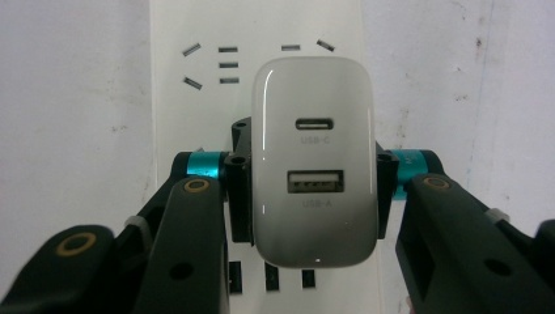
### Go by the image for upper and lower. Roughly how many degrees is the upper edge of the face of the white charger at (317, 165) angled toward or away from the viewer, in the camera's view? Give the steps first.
Normal (right, down, forward): (0.01, -0.02, -1.00)
Result: 0°.

